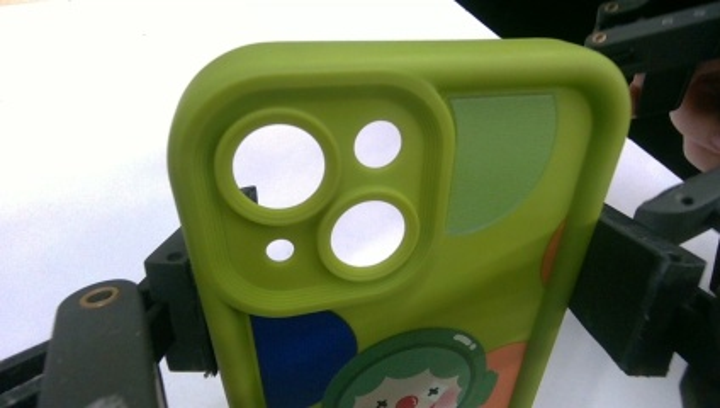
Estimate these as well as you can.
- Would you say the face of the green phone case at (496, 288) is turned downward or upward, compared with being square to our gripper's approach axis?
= Down
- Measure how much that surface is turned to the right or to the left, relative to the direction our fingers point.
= Right by 13°
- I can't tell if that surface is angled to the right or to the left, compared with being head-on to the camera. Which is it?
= Right
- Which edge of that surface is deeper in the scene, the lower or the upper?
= Lower
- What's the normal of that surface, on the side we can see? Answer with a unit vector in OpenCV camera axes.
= (0.21, 0.44, -0.87)
